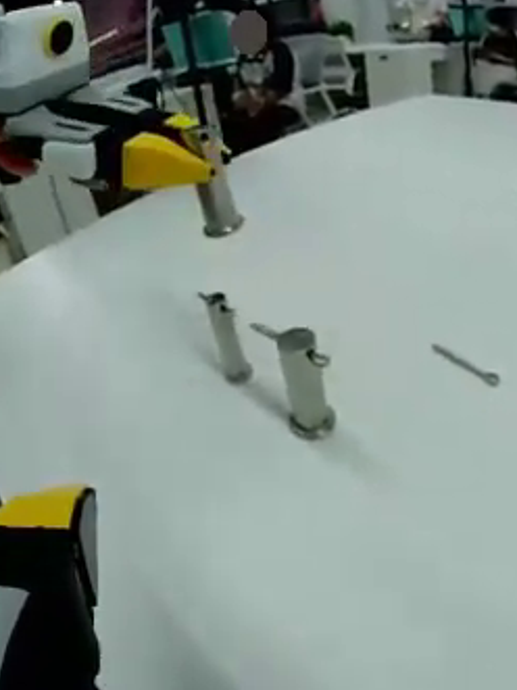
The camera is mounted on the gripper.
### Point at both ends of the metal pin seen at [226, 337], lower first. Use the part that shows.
[239, 382] and [214, 291]

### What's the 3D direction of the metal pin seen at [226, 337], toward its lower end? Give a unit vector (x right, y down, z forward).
(0.16, 0.74, 0.65)

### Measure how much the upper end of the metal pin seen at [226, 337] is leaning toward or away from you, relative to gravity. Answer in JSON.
{"direction": "toward", "degrees": 2}

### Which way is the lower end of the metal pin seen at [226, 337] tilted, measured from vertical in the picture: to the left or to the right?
Right.

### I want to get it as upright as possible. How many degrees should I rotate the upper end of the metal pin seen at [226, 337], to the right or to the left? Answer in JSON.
{"turn": "left", "degrees": 2}

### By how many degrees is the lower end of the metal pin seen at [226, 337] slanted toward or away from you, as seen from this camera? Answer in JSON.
{"direction": "away", "degrees": 39}

